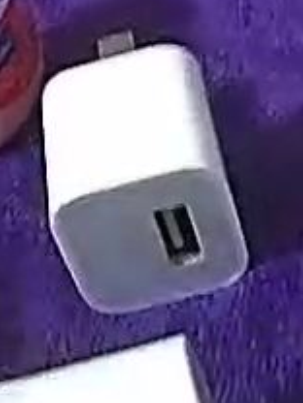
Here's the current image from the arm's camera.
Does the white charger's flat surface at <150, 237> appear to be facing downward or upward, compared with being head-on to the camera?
down
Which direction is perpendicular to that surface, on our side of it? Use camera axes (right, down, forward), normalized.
[0.08, 0.67, -0.74]
